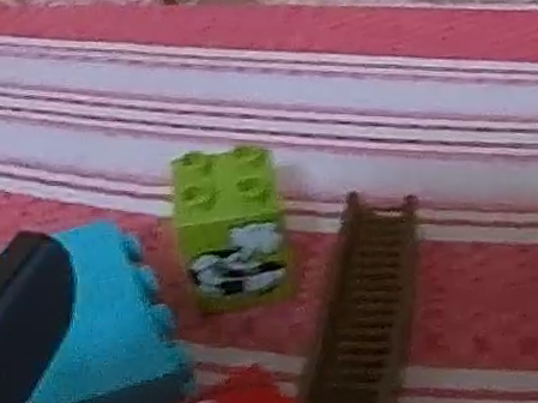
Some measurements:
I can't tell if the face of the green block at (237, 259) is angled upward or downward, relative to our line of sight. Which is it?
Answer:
Down
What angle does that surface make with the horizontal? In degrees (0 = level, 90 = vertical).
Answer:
88°
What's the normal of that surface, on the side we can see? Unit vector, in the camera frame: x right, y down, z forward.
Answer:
[0.12, 0.62, -0.78]
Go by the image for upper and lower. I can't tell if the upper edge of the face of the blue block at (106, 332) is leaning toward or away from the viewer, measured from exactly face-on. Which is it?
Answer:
Away
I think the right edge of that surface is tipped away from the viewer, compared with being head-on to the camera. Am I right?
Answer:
No
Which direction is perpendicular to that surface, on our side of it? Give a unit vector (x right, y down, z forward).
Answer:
[-0.09, -0.75, -0.66]
